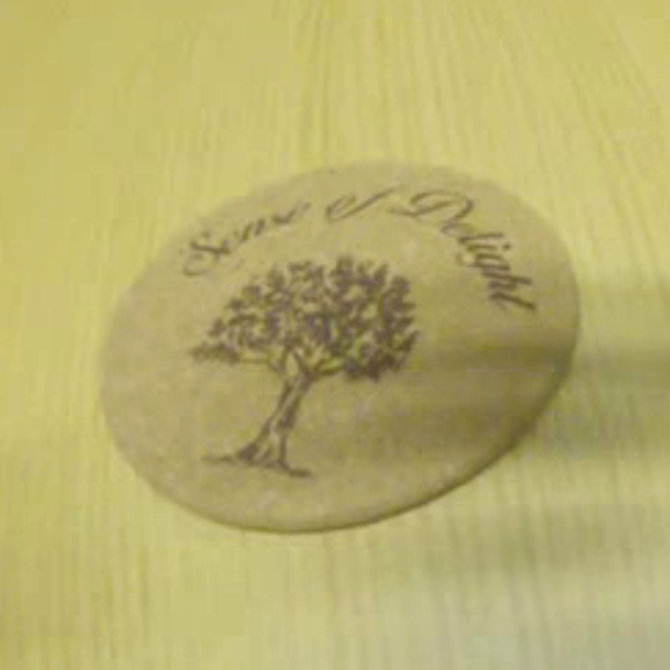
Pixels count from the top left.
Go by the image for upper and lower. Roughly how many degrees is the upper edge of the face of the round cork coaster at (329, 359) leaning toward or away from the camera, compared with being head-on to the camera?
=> Away by 33°
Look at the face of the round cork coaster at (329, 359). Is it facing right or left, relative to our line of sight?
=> Left
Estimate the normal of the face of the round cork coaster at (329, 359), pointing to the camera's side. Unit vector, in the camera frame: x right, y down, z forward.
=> (-0.22, -0.56, -0.80)
